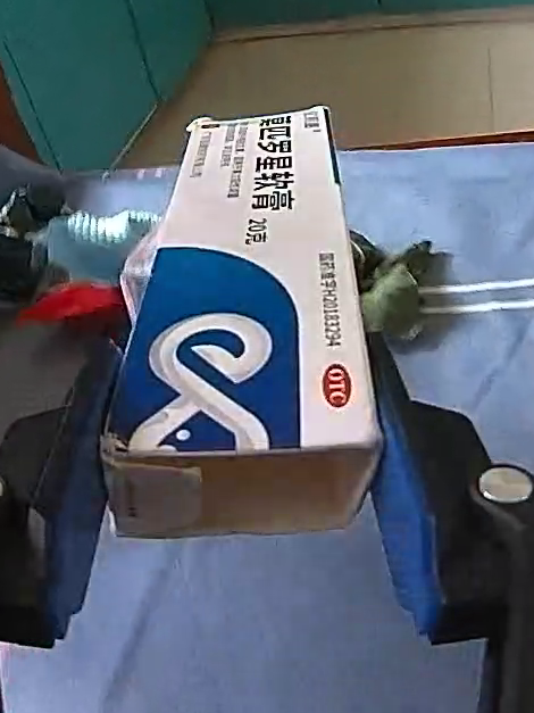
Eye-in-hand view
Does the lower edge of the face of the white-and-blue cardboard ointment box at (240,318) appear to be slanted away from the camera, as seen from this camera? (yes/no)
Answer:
No
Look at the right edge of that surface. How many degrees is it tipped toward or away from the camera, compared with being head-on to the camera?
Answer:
3 degrees toward
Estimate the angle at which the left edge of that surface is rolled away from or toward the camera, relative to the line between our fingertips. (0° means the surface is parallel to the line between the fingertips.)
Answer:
2 degrees away
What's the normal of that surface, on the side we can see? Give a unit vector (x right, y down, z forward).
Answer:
[-0.01, -0.73, -0.69]
